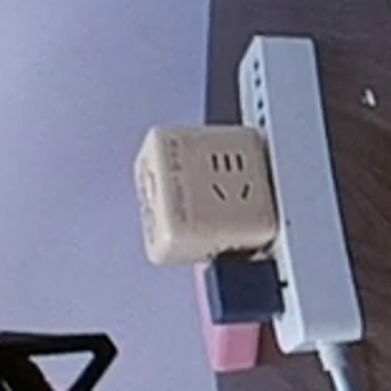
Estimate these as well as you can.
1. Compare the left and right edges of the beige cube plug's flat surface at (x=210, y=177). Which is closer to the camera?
left
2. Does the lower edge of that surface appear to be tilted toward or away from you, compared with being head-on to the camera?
toward
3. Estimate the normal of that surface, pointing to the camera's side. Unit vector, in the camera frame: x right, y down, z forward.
x=0.25, y=-0.30, z=-0.92
